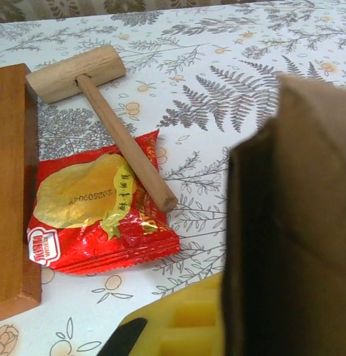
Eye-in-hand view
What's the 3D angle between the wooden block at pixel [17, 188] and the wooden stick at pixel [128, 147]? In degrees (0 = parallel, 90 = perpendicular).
12°.
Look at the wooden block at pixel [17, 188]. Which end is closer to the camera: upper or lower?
Lower.
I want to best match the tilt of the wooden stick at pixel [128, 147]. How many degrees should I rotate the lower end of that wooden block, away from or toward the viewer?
Turn it 6° toward the viewer.
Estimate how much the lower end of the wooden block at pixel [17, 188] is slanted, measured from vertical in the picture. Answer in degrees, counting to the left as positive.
0
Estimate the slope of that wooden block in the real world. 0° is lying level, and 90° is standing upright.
0°.
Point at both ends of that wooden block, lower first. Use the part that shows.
[17, 315] and [18, 63]
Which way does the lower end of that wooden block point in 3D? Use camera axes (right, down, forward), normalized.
(0.28, 0.74, -0.61)
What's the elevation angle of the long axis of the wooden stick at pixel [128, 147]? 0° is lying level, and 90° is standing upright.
2°.
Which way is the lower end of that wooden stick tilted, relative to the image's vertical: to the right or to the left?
Right.
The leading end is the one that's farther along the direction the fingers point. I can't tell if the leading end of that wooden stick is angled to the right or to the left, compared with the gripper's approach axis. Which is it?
Left.
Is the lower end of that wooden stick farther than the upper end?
No.
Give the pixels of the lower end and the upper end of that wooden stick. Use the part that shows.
[171, 210] and [80, 75]
